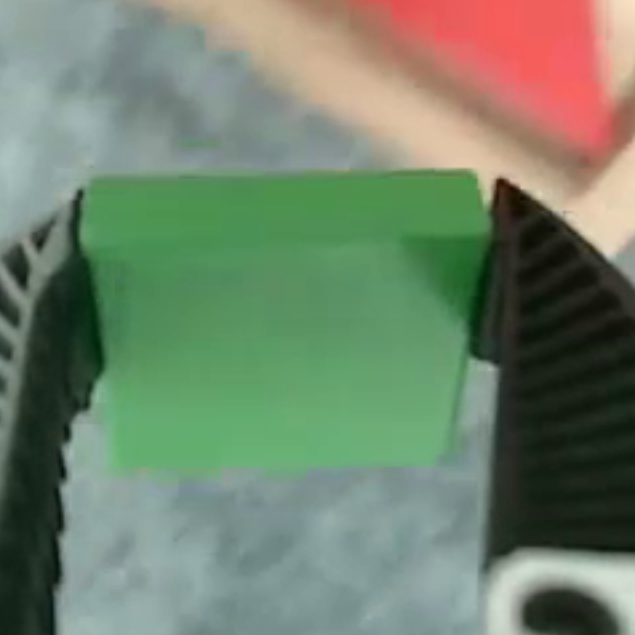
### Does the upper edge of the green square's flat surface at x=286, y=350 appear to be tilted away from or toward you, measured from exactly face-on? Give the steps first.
Normal (right, down, forward): (0.08, 0.75, -0.66)
Result: Toward

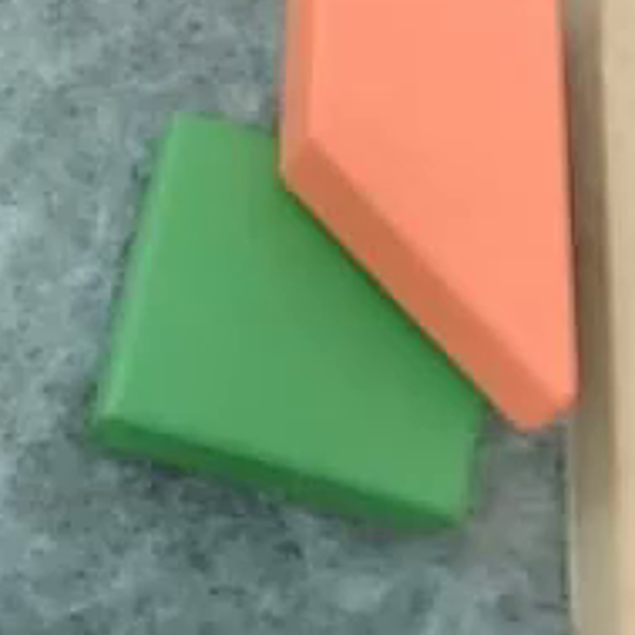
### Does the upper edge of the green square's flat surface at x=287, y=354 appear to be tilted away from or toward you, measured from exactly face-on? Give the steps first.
Normal (right, down, forward): (0.30, -0.34, -0.89)
Result: Away

